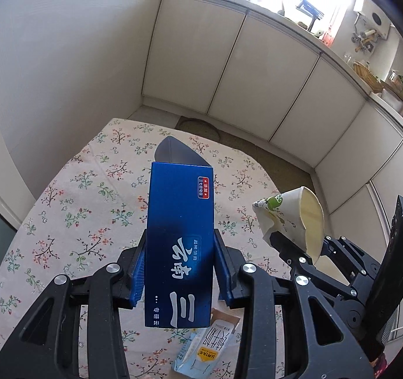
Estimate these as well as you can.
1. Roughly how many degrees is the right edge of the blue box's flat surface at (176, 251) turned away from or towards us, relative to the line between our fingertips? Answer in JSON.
{"direction": "away", "degrees": 6}
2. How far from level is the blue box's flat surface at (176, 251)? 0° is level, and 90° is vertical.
23°
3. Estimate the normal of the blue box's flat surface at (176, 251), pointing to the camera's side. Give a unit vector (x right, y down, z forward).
x=0.22, y=-0.24, z=-0.94
